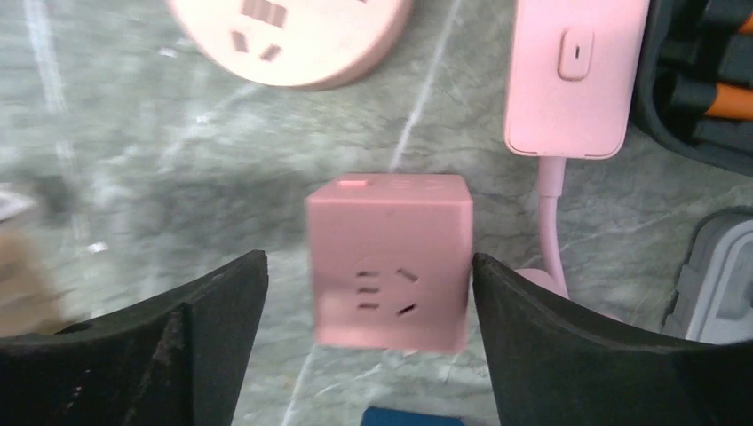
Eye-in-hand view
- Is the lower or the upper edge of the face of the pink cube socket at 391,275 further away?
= lower
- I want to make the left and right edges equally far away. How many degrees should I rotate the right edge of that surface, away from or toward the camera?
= turn it 8° away from the camera
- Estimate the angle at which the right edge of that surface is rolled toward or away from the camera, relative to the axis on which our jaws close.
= 8° toward
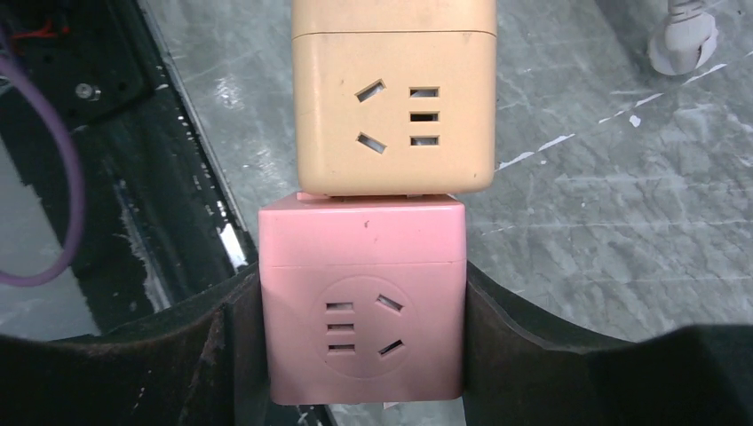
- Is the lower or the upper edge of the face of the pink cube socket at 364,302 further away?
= lower
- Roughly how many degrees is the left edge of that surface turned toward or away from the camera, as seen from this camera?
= 2° away
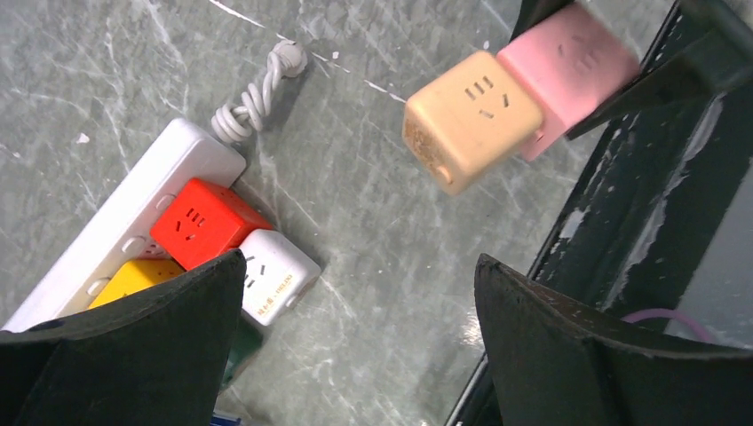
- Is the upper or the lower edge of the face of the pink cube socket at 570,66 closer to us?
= lower
